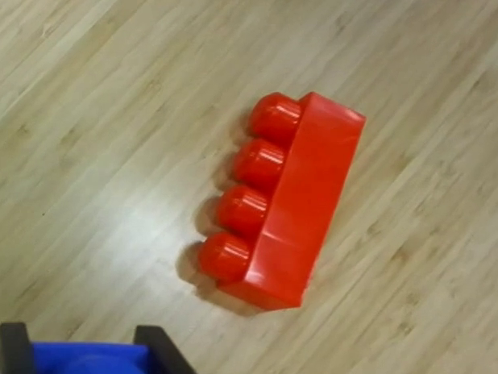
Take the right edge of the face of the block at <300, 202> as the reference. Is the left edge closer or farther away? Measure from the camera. closer
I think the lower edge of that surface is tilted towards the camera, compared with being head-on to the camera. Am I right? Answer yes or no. yes
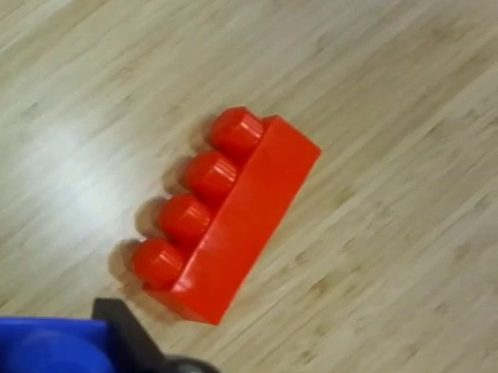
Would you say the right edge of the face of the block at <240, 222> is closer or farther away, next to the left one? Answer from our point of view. farther away
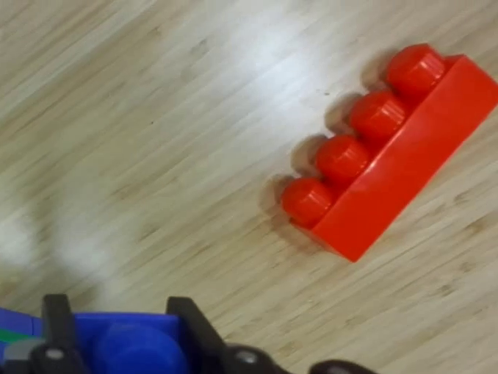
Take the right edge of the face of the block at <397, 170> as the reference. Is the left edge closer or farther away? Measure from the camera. closer
